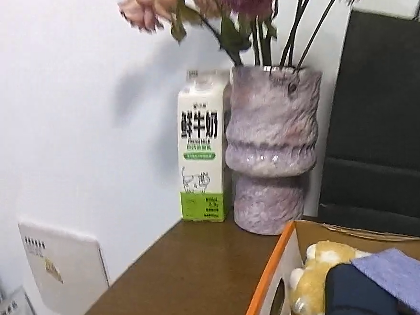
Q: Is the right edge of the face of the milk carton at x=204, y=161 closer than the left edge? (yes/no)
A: yes
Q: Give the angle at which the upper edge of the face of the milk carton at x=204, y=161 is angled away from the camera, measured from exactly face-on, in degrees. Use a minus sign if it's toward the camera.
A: -16
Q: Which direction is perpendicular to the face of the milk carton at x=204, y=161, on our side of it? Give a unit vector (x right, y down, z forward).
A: x=-0.29, y=0.25, z=-0.92
